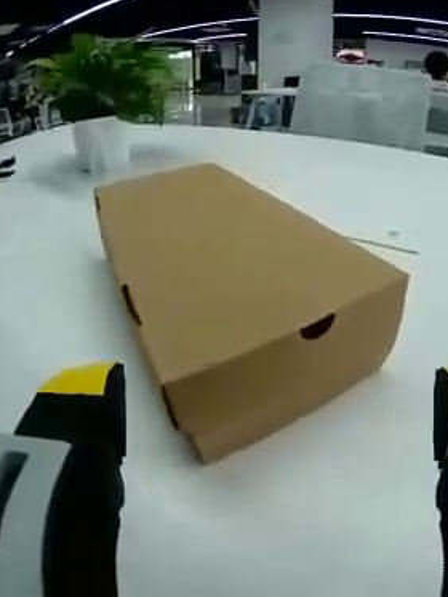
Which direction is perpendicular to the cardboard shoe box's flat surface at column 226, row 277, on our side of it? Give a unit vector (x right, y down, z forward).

x=-0.07, y=-0.78, z=-0.62

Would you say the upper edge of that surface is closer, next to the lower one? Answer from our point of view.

No

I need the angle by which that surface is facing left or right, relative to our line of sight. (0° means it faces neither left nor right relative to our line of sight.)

Left by 6°

